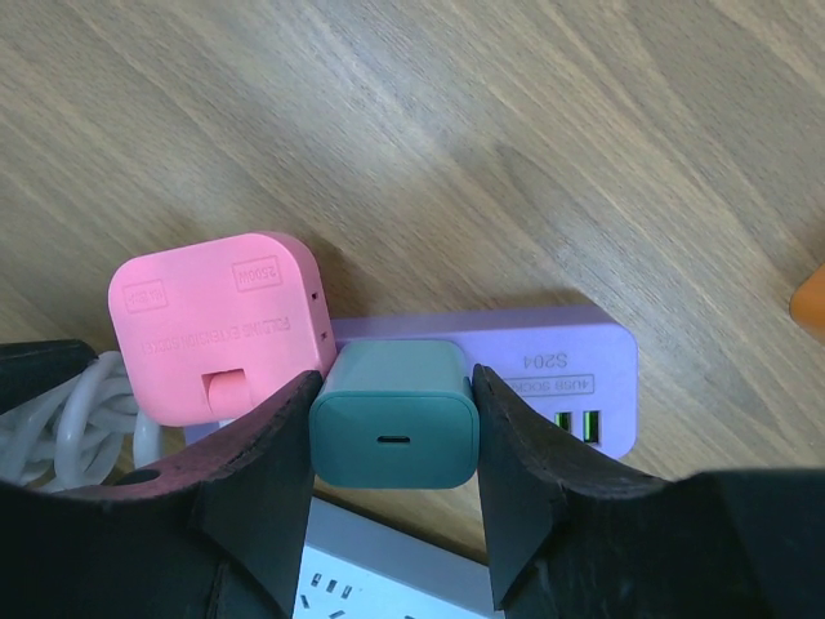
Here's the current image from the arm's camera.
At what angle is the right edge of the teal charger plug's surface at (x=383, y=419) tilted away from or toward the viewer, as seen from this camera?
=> Toward by 5 deg
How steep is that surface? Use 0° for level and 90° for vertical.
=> 4 deg
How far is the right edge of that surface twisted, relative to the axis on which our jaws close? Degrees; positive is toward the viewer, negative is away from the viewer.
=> 1
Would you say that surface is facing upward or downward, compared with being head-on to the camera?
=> Down
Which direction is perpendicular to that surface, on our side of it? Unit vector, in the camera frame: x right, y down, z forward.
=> x=-0.02, y=0.22, z=-0.97
